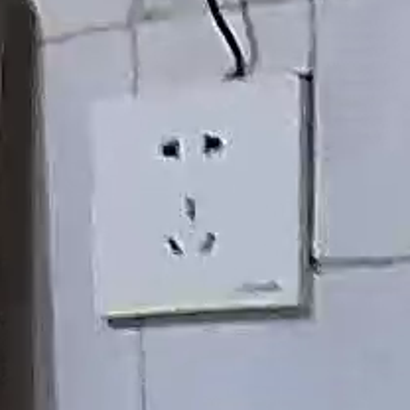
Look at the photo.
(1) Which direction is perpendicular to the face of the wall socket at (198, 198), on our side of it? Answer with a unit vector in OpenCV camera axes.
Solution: x=-0.52, y=-0.13, z=-0.84
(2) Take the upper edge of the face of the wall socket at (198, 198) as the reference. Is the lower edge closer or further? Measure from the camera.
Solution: Closer.
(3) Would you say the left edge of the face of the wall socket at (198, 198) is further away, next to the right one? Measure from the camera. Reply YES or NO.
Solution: YES
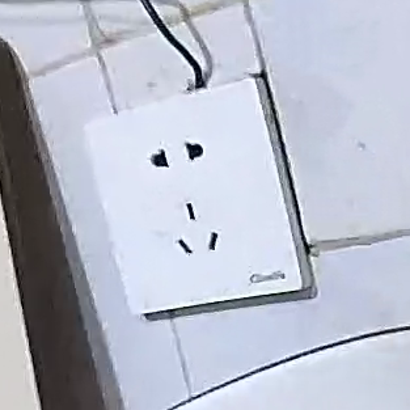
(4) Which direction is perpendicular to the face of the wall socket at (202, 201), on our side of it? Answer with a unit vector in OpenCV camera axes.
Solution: x=-0.52, y=0.09, z=-0.85
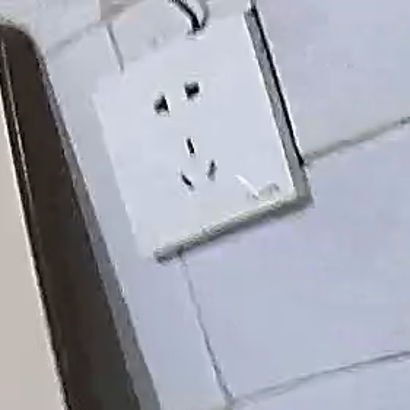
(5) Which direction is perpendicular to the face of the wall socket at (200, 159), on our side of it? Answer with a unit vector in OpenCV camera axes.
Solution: x=-0.62, y=0.05, z=-0.78
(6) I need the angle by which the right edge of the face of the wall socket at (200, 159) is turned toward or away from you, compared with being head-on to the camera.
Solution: 39° toward me.
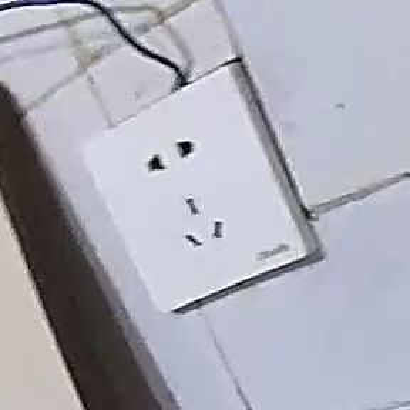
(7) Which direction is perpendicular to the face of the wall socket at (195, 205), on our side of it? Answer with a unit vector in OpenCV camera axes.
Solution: x=-0.59, y=0.29, z=-0.76
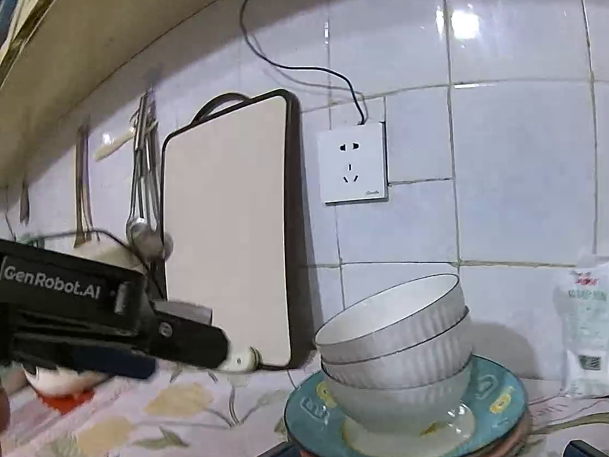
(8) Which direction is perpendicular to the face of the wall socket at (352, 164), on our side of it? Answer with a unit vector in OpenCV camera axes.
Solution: x=-0.56, y=0.11, z=-0.82
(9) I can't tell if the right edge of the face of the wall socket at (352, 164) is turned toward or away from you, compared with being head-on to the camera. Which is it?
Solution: Toward me.
